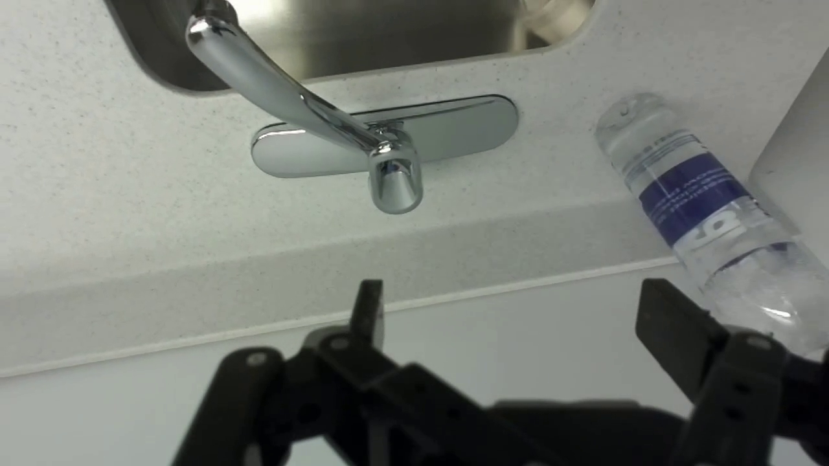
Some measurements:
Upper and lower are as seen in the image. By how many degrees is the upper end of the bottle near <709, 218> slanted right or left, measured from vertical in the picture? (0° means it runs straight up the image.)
Left by 39 degrees
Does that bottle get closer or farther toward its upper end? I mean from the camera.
Farther
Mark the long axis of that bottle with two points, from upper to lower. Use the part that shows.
<615, 103> and <821, 355>
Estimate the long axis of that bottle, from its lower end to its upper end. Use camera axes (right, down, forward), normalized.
x=-0.19, y=-0.74, z=0.65
